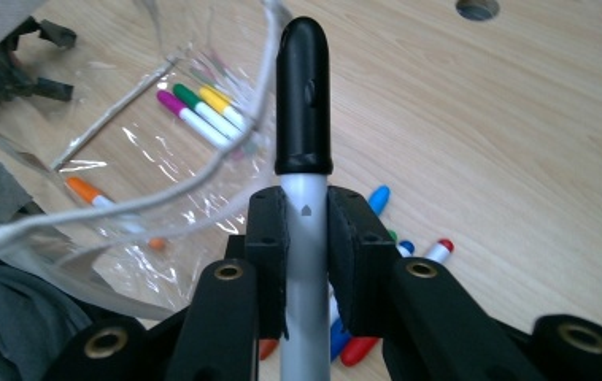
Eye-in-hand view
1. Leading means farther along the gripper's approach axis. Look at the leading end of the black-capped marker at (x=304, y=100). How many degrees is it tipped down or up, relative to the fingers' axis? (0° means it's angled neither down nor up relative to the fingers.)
up by 70 deg
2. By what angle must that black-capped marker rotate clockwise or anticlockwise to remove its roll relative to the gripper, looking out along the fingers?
turn it clockwise by 1 deg
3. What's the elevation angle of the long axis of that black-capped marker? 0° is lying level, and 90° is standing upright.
23 deg
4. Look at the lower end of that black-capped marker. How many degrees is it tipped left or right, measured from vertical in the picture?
right by 1 deg
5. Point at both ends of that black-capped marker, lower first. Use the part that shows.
(x=304, y=175) and (x=303, y=17)
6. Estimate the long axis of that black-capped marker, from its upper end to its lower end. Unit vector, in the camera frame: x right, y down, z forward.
x=0.01, y=1.00, z=-0.03
